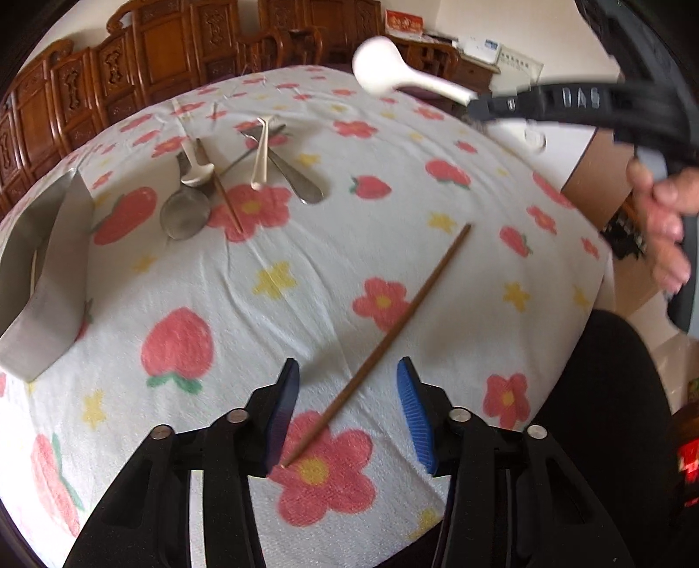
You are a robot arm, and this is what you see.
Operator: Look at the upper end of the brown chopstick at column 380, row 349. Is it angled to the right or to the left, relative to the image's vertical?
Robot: right
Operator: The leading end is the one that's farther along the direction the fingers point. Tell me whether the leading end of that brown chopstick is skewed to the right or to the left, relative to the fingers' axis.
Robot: right
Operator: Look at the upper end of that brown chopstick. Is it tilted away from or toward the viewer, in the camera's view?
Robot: away
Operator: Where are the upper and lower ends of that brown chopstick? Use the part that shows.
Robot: column 469, row 224 and column 282, row 467
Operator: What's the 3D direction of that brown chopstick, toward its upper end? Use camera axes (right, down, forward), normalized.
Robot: (0.61, -0.62, 0.49)
